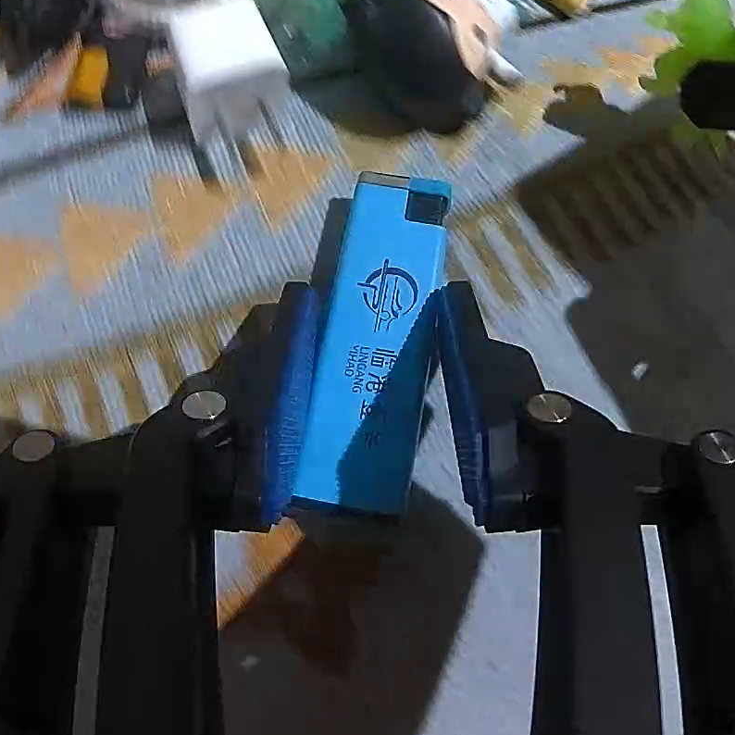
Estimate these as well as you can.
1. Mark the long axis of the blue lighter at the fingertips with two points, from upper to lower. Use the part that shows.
<400, 175> and <349, 510>
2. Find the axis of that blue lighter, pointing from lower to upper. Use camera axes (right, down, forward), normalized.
[0.15, -0.97, 0.21]
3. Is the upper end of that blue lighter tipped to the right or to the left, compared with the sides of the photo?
To the right.
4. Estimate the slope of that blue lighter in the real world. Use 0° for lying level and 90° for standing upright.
2 degrees.
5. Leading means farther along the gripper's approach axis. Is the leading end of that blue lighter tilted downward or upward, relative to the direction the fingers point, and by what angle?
41 degrees upward.
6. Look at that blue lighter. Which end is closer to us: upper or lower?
The lower end.
